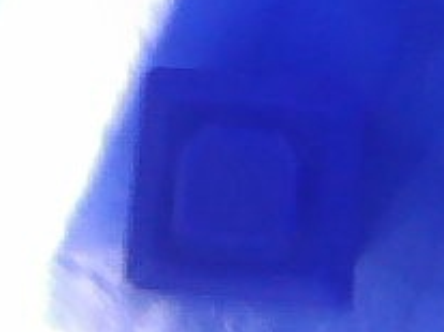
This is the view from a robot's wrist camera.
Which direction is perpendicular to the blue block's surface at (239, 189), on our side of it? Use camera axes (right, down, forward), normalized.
x=0.03, y=-0.05, z=-1.00
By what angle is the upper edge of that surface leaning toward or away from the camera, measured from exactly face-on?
2° away from the camera
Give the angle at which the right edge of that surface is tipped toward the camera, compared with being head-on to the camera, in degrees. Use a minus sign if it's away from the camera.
-3
